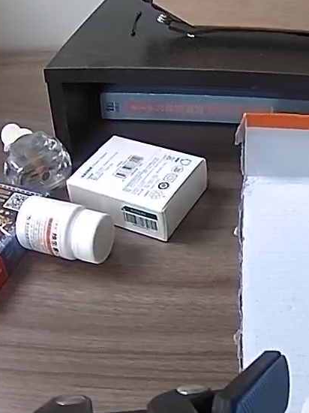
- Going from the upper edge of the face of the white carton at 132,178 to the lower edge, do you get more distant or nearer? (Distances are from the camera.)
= Nearer.
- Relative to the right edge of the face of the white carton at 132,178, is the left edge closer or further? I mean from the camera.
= Further.
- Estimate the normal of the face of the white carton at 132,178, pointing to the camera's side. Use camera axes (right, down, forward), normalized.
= x=-0.12, y=-0.76, z=-0.64
